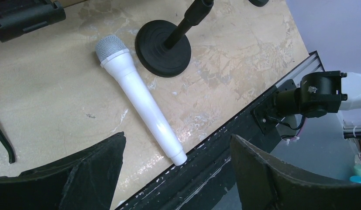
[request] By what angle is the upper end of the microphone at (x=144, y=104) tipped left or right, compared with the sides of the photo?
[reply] 31° left
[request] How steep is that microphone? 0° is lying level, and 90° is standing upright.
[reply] 6°
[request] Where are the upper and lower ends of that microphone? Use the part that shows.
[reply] (x=104, y=37) and (x=181, y=164)
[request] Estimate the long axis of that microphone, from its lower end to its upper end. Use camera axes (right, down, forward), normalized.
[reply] x=-0.48, y=-0.86, z=-0.18
